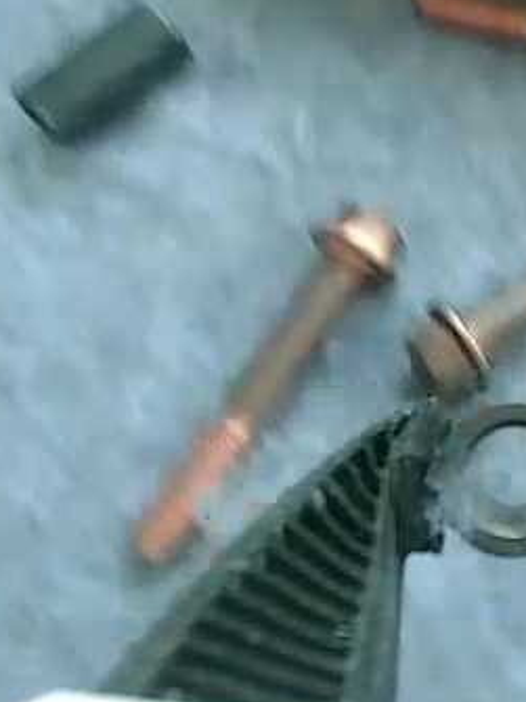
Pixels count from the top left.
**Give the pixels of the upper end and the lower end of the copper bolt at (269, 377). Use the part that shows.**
(380, 218) and (143, 557)

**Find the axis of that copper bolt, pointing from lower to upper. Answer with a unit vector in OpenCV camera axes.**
(0.55, -0.83, 0.10)

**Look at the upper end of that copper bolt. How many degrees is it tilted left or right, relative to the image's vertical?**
35 degrees right.

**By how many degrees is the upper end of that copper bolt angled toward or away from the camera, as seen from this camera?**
5 degrees away.

